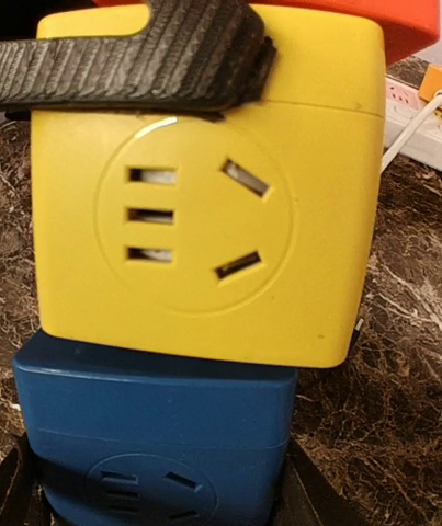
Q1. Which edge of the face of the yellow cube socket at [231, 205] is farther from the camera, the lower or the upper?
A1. Lower.

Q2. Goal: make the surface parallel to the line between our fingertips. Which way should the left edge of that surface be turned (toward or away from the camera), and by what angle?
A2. Turn it 11 deg toward the camera.

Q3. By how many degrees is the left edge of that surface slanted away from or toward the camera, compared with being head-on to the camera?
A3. 1 deg away.

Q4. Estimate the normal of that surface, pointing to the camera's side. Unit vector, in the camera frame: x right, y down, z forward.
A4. (-0.05, 0.30, -0.95)

